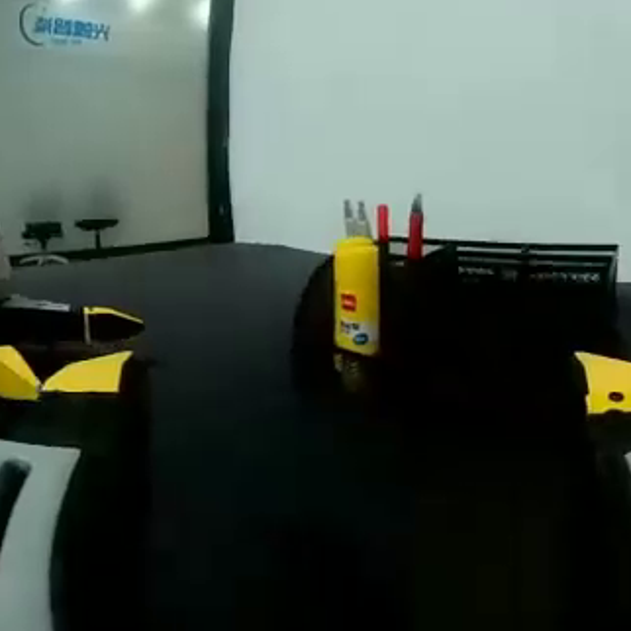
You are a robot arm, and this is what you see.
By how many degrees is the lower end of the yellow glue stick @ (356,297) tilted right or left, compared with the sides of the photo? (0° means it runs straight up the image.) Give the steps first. Ends: lower (359,356); upper (354,237)
Result: 2° right
